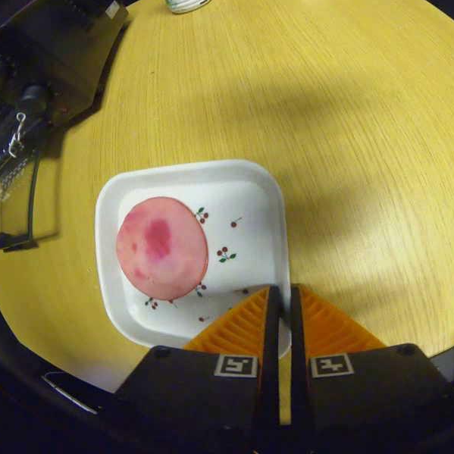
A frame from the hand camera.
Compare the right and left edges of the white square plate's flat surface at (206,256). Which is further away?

the left edge

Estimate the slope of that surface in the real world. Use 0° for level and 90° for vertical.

4°

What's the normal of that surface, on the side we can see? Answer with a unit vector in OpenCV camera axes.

[-0.30, -0.02, -0.95]

